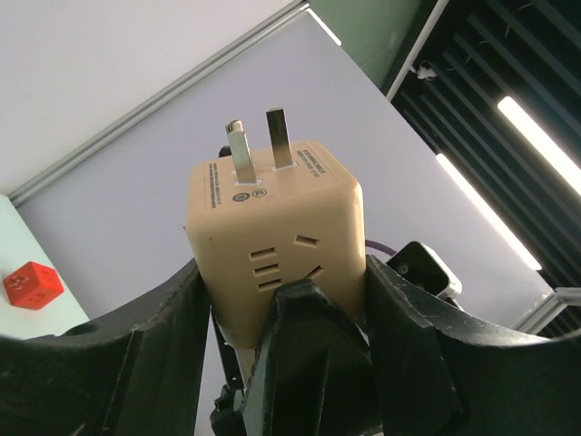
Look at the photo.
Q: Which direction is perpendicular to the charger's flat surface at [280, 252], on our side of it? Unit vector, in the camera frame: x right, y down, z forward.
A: (0.21, 0.44, -0.87)
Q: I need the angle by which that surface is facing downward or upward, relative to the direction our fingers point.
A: 23 degrees up
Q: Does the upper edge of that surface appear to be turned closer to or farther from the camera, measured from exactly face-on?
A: Closer
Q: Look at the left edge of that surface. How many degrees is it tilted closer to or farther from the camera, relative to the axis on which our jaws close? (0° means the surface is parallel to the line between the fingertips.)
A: 12 degrees closer
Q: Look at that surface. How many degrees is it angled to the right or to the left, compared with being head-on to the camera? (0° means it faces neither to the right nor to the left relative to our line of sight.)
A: 12 degrees right
